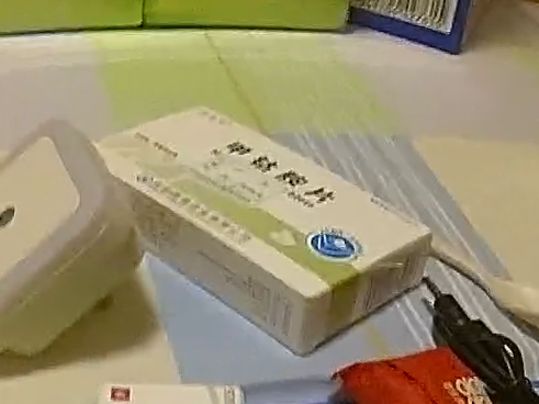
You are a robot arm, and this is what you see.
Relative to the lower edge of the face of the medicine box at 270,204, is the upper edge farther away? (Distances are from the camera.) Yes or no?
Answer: yes
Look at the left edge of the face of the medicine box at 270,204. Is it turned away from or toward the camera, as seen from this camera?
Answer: toward the camera
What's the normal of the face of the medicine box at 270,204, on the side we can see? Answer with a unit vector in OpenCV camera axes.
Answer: [0.14, -0.84, -0.52]
